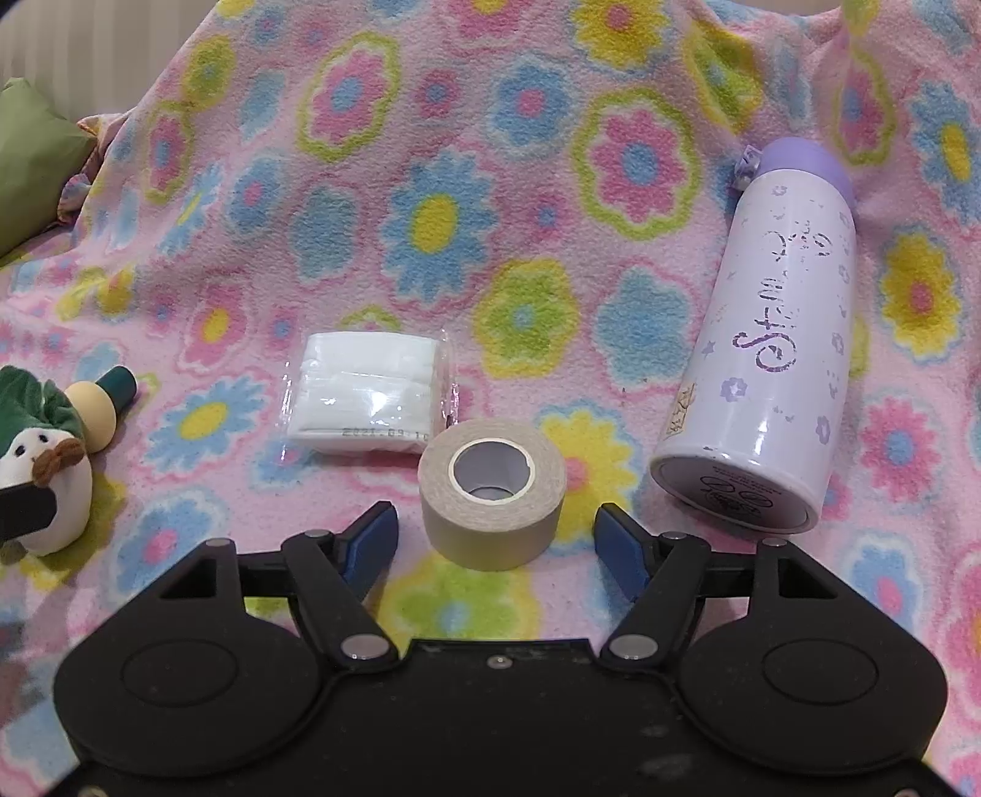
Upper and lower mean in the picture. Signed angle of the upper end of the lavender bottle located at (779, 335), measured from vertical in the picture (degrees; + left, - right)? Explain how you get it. Ends: upper (800, 136); lower (724, 529)
Result: -11
